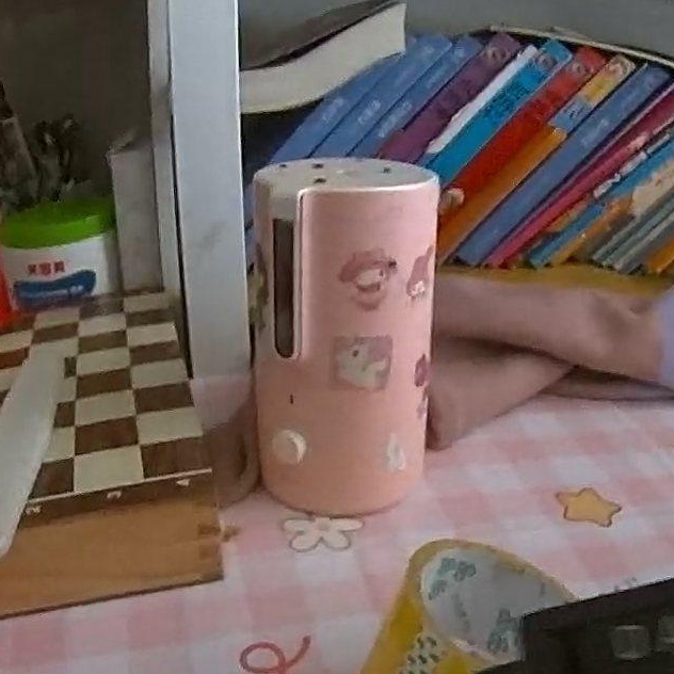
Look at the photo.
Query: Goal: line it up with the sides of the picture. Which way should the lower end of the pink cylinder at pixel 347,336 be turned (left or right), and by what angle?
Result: 0°
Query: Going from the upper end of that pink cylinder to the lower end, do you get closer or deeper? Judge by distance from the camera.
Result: Deeper
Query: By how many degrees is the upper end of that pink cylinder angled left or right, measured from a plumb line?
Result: 1° left
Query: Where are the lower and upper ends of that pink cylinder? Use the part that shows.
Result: 346,514 and 349,159
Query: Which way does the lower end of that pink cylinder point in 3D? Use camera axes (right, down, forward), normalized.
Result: [0.00, 0.93, 0.38]
